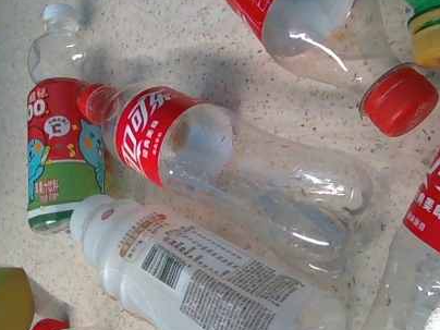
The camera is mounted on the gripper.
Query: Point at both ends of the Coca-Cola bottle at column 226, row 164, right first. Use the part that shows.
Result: column 371, row 237 and column 82, row 92
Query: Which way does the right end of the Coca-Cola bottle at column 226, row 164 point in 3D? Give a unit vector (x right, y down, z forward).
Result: (0.74, 0.37, -0.56)
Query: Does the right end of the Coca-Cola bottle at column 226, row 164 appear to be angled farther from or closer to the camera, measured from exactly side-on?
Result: Closer
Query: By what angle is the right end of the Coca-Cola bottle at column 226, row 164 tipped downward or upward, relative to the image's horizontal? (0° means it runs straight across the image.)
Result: 27 degrees down
